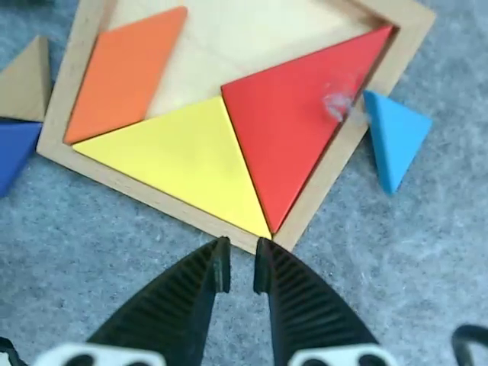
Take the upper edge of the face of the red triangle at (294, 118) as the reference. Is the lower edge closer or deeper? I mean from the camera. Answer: deeper
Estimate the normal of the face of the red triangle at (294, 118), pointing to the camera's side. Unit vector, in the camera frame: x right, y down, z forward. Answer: [-0.05, 0.32, -0.95]
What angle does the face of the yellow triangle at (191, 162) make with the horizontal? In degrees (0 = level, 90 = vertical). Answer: 1°
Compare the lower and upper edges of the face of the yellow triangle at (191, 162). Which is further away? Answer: lower
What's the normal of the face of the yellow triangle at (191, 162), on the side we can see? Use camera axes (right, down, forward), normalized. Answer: [-0.05, 0.32, -0.95]
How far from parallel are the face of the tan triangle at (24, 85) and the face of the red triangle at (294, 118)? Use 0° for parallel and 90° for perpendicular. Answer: 2°
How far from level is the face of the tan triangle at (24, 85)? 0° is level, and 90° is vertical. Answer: 2°
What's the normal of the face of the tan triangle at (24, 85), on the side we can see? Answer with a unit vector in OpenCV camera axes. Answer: [-0.02, 0.31, -0.95]
